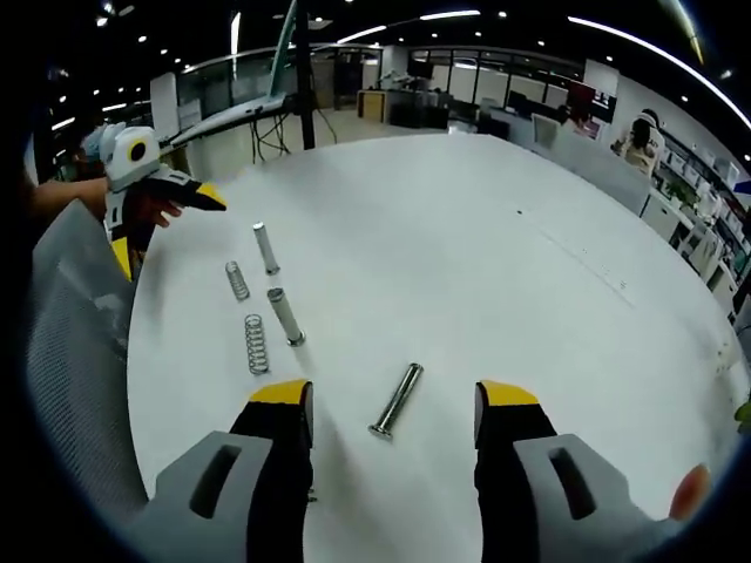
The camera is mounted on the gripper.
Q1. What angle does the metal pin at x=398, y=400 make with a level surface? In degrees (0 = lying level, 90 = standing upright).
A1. 3°.

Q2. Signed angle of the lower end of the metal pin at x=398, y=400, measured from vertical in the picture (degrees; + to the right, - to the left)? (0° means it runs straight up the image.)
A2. -30

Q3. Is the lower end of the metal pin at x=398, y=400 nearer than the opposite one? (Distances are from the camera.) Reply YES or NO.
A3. YES

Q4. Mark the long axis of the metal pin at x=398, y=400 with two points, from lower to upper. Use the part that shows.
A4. x=377, y=436 and x=418, y=364

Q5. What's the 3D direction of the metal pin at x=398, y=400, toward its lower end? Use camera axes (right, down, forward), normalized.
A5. [-0.50, 0.64, -0.58]

